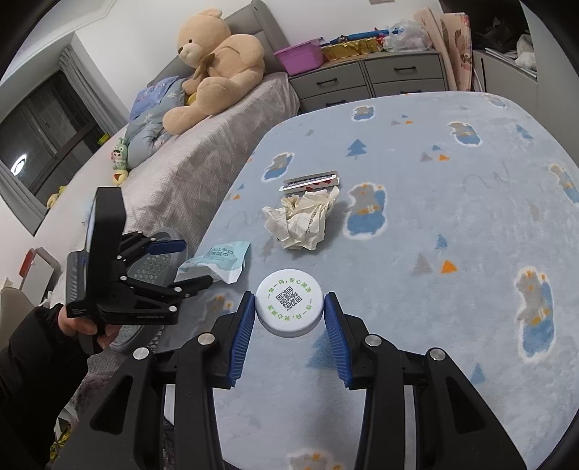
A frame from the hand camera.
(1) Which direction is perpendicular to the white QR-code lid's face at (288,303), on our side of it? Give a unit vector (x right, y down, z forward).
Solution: [-0.06, -0.56, -0.82]
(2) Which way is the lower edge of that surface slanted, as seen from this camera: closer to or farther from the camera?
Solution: Closer to the camera
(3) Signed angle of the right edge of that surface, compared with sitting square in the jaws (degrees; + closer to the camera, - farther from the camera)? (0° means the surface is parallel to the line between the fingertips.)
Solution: 4
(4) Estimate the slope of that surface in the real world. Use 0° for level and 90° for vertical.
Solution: 22°
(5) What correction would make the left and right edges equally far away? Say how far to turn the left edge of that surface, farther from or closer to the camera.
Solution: Turn it 4° closer to the camera
